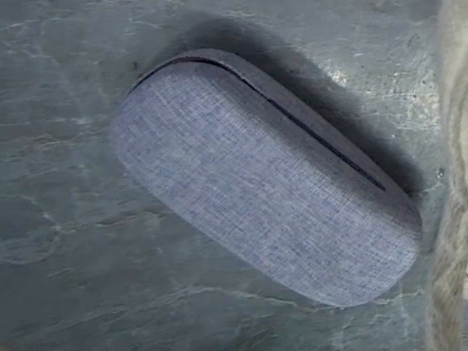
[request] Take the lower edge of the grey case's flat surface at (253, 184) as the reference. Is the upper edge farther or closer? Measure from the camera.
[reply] closer
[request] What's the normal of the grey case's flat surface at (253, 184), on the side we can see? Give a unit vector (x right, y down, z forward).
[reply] (-0.40, 0.61, -0.69)
